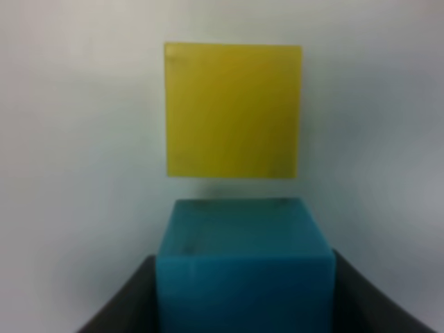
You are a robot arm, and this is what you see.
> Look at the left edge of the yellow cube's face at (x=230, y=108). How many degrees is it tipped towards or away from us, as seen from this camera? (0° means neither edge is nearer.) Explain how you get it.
Normal (right, down, forward): [0.09, 0.22, -0.97]
Result: towards by 6 degrees
